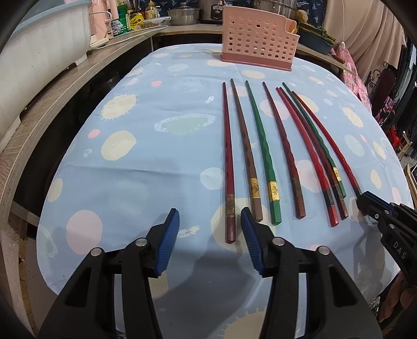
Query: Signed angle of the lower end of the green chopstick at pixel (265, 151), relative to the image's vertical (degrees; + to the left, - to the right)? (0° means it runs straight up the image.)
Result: -12
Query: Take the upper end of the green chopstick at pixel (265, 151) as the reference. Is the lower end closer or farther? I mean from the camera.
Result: closer
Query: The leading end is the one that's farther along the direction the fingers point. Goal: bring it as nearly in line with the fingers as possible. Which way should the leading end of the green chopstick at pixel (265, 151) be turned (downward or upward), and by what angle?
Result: turn it 42° downward
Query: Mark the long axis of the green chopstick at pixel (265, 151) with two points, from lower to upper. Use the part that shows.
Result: (277, 224) and (246, 81)
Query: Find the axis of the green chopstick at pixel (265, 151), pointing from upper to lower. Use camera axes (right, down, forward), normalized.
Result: [-0.04, 0.84, -0.54]
